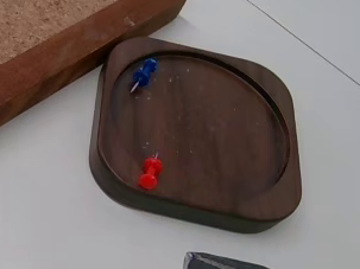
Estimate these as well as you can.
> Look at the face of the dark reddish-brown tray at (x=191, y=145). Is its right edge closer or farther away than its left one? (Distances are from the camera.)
Farther away.
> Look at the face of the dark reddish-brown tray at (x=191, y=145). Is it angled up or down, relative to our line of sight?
Up.
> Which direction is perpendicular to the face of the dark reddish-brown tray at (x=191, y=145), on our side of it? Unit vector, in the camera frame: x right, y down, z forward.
[0.40, -0.59, -0.70]
